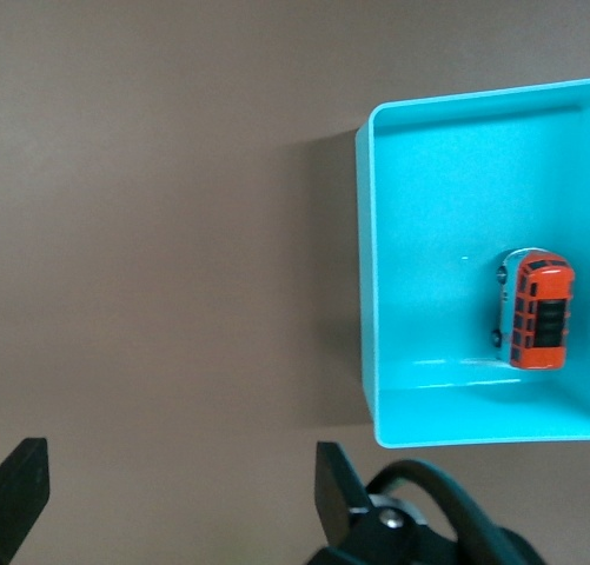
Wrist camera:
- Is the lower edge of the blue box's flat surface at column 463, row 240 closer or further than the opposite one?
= further
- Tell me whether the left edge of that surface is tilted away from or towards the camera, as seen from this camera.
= towards
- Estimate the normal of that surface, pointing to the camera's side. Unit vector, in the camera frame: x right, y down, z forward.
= [0.08, 0.24, -0.97]
